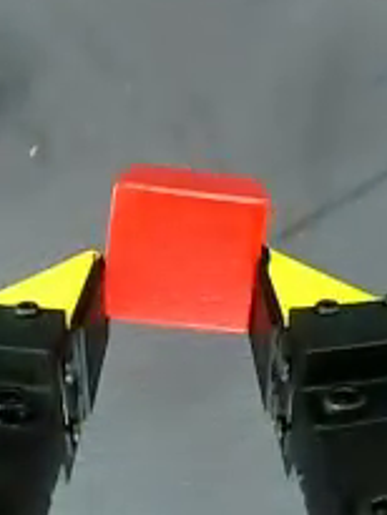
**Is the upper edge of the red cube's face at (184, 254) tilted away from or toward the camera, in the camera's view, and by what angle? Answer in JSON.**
{"direction": "toward", "degrees": 17}

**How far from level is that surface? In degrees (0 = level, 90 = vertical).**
5 degrees.

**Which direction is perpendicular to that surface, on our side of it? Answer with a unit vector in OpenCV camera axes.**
[0.00, 0.30, -0.95]

